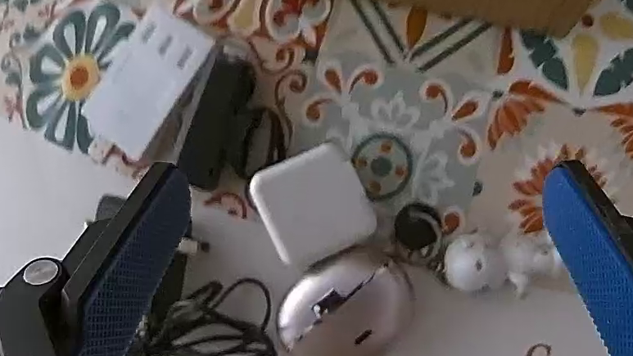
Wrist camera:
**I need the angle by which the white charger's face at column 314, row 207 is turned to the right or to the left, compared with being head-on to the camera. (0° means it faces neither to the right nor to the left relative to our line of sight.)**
right by 2°

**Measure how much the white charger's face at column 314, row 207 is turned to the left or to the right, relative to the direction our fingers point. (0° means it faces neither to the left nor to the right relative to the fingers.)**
right by 9°

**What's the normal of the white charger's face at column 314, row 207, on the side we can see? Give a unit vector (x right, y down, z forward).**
(0.04, -0.02, -1.00)

